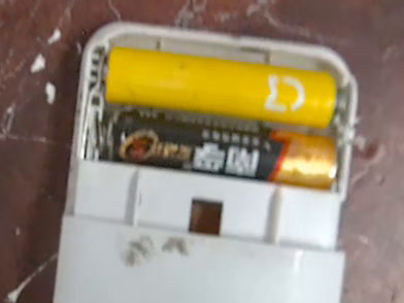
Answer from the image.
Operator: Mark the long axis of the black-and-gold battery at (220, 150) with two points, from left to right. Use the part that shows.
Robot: (109, 134) and (337, 166)
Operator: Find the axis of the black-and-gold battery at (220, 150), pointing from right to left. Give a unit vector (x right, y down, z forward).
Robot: [-0.98, -0.13, -0.12]
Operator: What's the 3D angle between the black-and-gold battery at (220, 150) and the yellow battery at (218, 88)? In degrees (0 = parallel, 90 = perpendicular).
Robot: 2°
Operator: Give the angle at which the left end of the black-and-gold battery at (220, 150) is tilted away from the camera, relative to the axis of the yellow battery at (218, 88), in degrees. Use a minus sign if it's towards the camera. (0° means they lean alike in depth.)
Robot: -1
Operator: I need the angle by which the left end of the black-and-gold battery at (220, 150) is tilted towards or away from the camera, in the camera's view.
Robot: 9° towards
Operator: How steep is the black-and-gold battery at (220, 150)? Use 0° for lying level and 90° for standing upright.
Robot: 0°
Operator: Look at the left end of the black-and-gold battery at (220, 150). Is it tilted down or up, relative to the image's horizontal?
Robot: Up
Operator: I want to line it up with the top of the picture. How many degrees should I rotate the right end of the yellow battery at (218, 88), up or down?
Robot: Turn it 9° up
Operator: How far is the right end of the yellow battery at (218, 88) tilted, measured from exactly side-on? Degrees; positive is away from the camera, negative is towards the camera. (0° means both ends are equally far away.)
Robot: 7
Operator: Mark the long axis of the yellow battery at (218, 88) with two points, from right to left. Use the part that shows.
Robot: (335, 107) and (106, 70)
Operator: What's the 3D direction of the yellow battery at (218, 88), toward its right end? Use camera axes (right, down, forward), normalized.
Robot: [0.98, 0.15, 0.10]
